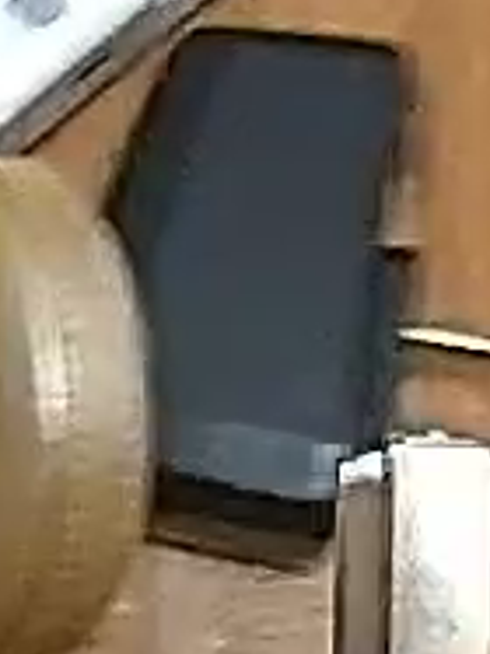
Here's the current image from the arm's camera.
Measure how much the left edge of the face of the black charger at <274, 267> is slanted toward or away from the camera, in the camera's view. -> 5° toward
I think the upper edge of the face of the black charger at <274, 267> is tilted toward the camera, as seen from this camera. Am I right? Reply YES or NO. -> NO
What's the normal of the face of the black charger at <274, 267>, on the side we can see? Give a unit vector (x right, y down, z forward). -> [0.07, -0.30, -0.95]
